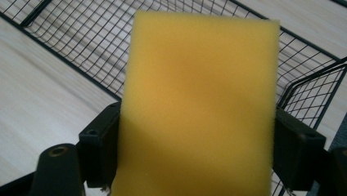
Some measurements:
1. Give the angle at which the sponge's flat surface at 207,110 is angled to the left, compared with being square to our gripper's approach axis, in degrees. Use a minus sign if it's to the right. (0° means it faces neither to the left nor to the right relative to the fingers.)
4
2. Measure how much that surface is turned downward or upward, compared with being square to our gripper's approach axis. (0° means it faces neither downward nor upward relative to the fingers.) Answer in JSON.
{"direction": "up", "degrees": 20}
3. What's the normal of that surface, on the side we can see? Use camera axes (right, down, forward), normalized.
[-0.05, -0.04, -1.00]
